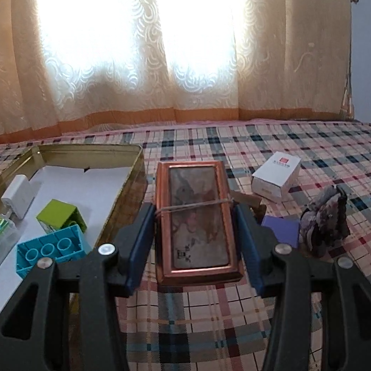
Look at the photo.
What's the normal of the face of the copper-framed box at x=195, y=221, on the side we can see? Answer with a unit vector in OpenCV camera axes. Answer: (0.02, -0.51, -0.86)
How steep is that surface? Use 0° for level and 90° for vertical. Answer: 22°.
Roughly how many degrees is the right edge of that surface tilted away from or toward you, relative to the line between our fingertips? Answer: Away from me by 2°.
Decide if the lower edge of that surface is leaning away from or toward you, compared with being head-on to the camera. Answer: Toward me.
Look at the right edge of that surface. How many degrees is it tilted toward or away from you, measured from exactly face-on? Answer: Away from me by 3°.
